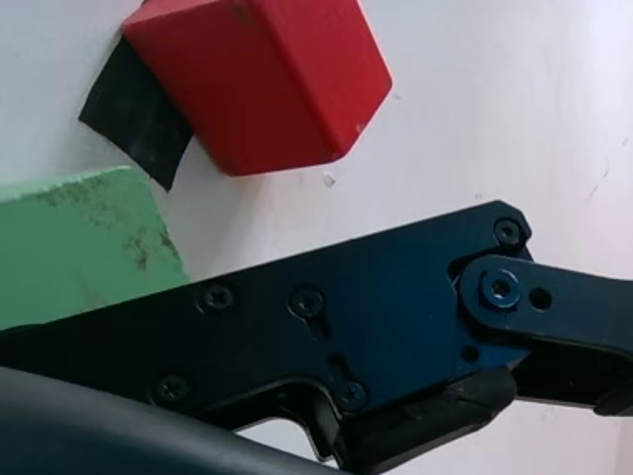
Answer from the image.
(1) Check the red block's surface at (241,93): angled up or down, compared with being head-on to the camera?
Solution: Down
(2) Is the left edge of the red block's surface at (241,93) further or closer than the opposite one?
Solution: Further
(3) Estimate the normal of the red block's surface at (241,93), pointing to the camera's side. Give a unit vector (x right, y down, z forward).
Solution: x=-0.41, y=0.65, z=-0.64
